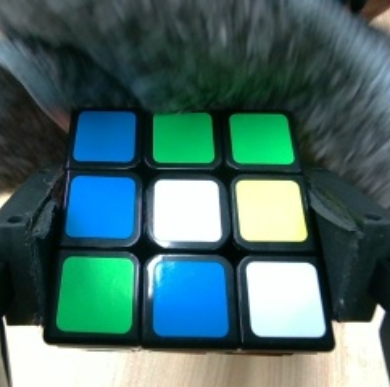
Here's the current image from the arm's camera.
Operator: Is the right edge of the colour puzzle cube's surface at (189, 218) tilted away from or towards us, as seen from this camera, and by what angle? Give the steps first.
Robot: Normal (right, down, forward): [0.09, -0.44, -0.89]
Result: Away by 5 degrees
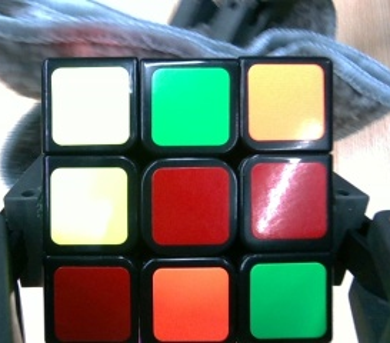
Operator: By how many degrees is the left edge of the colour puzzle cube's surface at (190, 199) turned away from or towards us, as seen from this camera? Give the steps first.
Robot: Normal (right, down, forward): [0.11, 0.03, -0.99]
Result: Towards by 6 degrees
